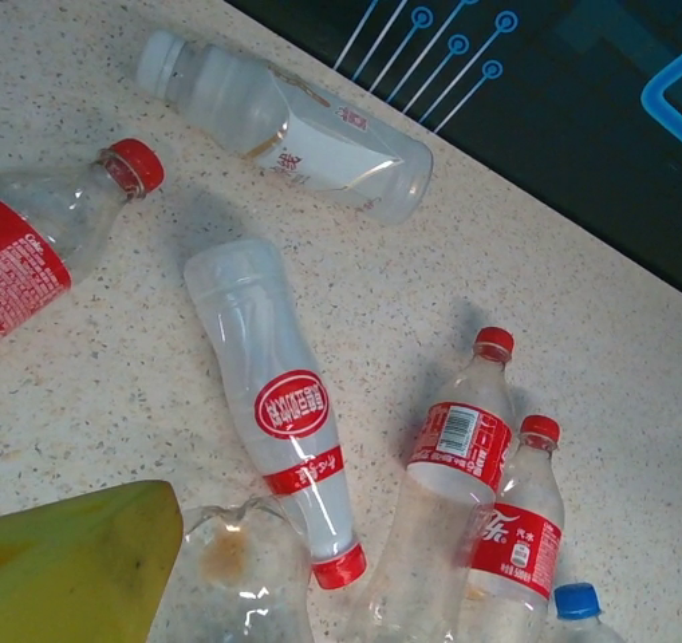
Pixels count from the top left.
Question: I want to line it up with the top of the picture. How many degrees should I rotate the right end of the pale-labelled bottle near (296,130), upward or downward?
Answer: Turn it 26° up

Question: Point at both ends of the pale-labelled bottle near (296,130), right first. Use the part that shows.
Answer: (425,193) and (140,54)

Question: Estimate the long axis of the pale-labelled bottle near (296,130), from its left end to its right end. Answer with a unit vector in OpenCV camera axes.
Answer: (0.91, 0.32, 0.26)

